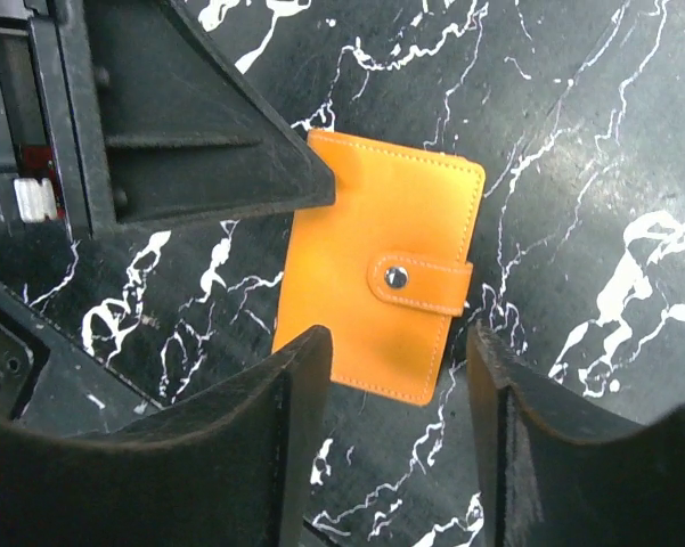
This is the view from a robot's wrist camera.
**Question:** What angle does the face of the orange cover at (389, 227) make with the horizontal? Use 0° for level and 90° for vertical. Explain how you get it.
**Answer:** Normal (right, down, forward): x=-0.28, y=0.15, z=-0.95
Up: x=-0.35, y=0.11, z=-0.93
Result: 5°

